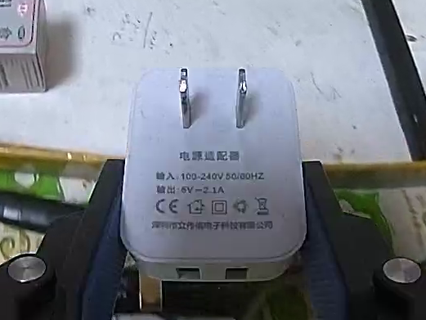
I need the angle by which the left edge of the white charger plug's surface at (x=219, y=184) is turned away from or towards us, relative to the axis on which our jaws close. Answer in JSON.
{"direction": "towards", "degrees": 1}

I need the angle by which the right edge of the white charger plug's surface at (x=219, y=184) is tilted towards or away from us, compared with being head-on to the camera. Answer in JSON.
{"direction": "away", "degrees": 3}

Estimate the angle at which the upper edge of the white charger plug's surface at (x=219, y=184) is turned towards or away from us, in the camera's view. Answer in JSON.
{"direction": "away", "degrees": 20}

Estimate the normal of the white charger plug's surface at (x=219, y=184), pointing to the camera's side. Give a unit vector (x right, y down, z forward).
[0.04, -0.38, -0.92]

